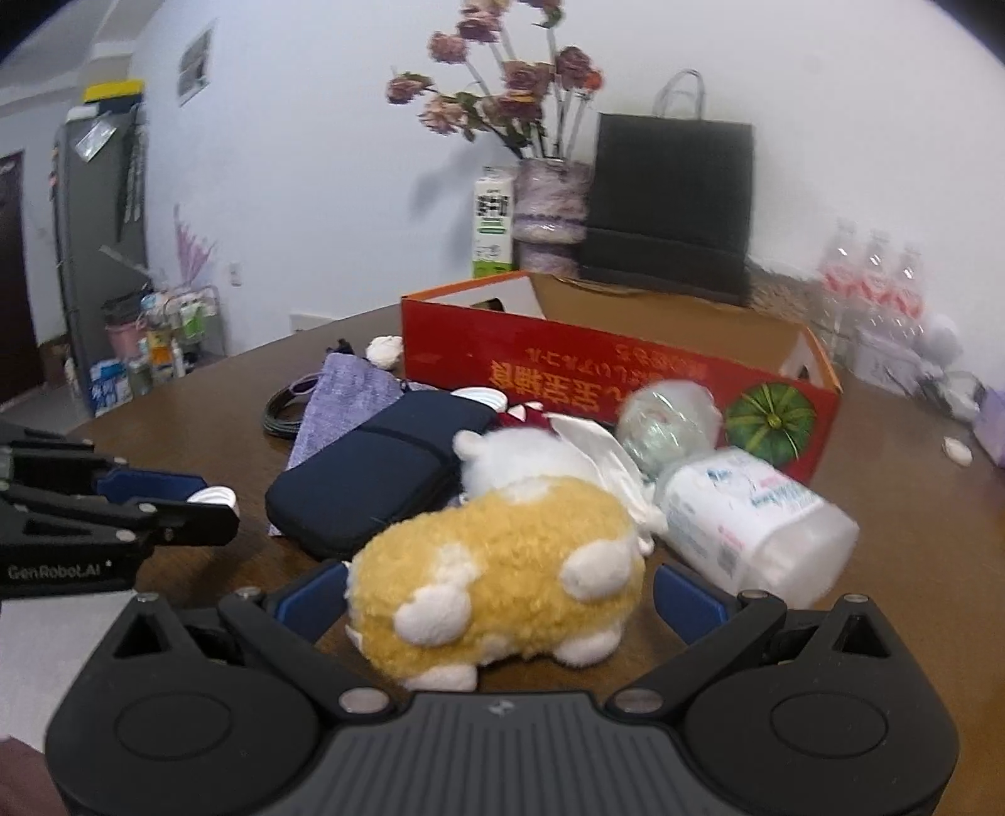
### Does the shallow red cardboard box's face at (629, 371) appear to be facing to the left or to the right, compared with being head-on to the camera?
Left

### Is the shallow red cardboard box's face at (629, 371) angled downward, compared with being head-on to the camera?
Yes

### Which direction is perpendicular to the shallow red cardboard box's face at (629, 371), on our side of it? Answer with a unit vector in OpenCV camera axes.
[-0.49, 0.38, -0.78]

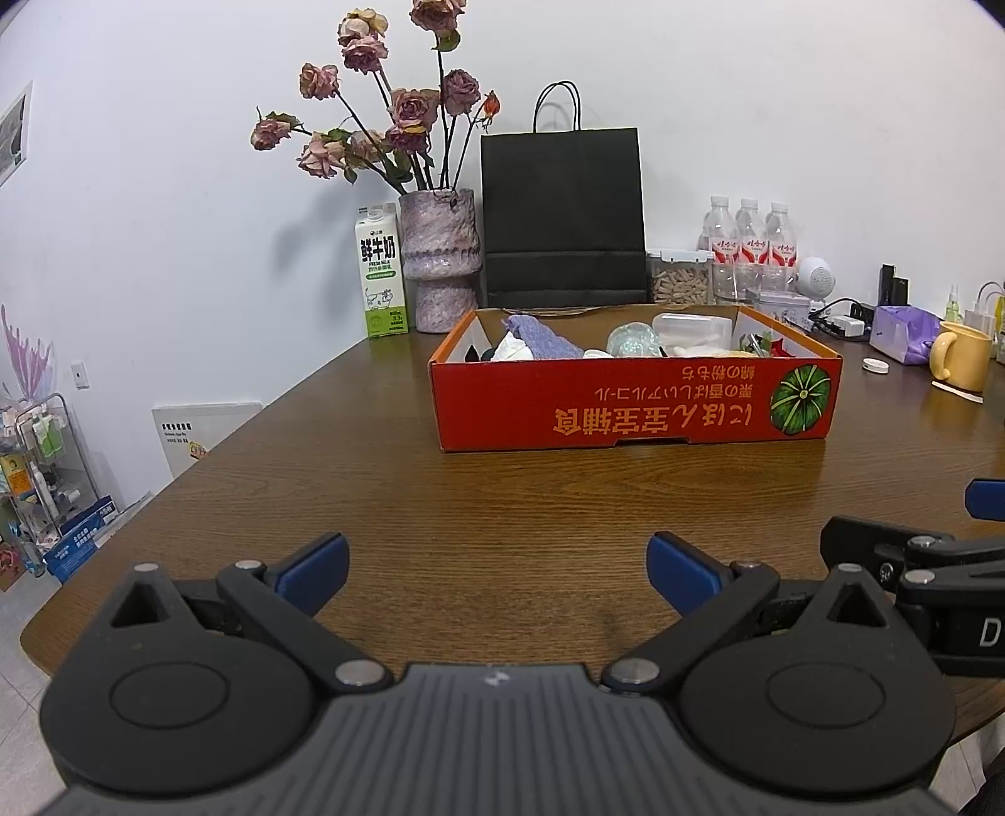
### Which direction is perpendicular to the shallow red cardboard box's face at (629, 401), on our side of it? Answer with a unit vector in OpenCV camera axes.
[-0.07, 0.42, -0.90]

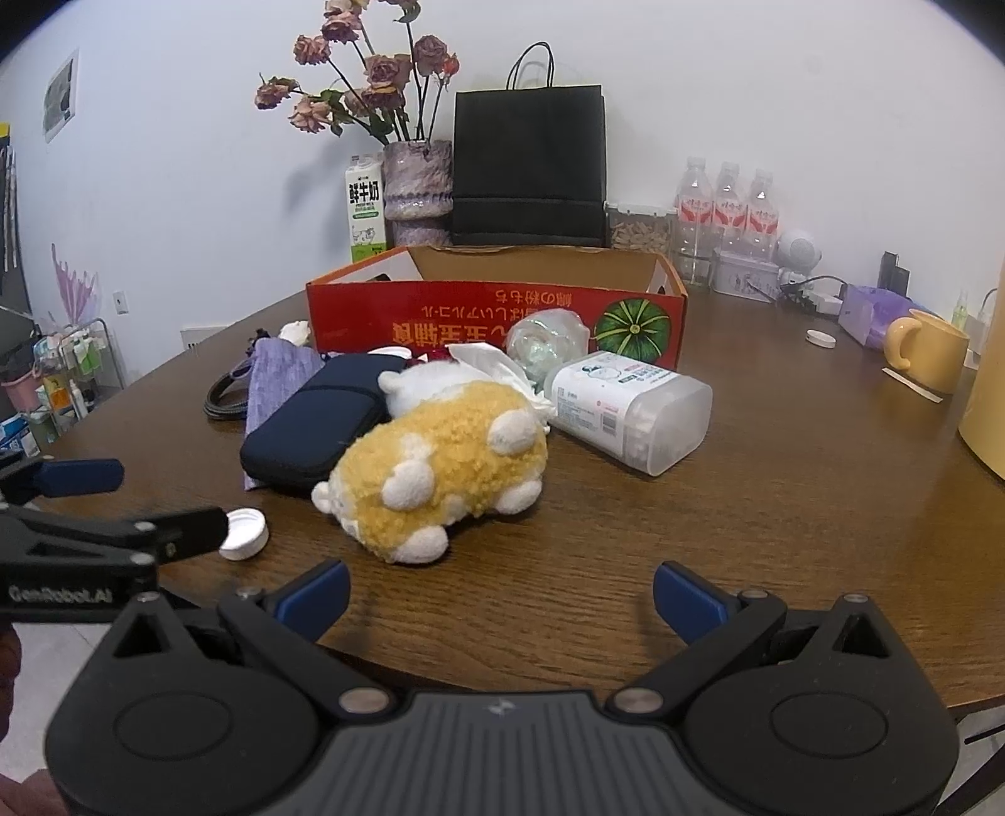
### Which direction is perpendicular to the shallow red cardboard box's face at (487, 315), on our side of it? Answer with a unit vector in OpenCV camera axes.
[-0.22, 0.49, -0.84]

